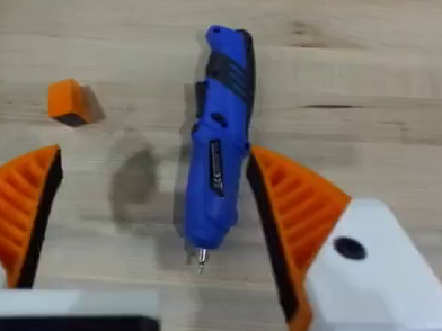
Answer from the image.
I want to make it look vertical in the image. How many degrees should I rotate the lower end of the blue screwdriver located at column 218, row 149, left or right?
turn it 9 degrees right
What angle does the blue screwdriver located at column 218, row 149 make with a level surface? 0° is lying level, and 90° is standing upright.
1 degree
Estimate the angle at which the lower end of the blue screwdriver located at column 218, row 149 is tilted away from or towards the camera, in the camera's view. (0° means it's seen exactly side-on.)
5 degrees towards the camera
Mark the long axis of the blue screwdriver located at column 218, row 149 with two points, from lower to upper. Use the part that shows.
column 199, row 271 and column 236, row 27
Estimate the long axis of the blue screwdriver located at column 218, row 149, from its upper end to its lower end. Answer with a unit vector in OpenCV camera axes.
x=-0.15, y=0.99, z=-0.04
